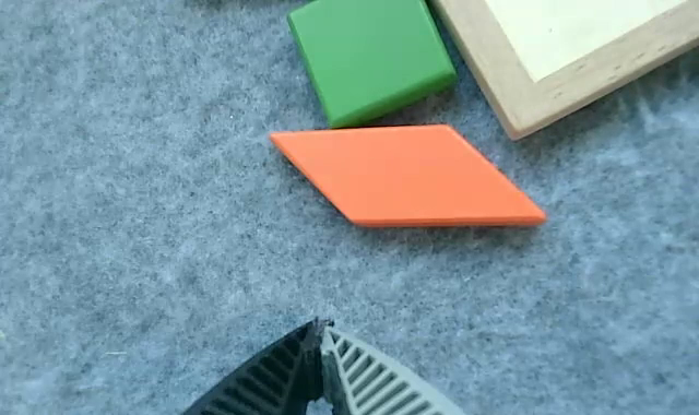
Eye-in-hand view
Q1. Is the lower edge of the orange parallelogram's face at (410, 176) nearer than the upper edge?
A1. yes

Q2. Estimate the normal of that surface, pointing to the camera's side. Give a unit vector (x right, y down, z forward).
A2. x=-0.23, y=-0.15, z=-0.96

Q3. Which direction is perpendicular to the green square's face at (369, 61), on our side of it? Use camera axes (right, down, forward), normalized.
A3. x=-0.23, y=-0.12, z=-0.97

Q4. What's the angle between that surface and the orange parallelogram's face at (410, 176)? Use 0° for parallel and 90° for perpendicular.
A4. 2°

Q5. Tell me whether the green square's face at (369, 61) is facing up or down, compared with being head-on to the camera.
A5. up

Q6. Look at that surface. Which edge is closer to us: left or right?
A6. right

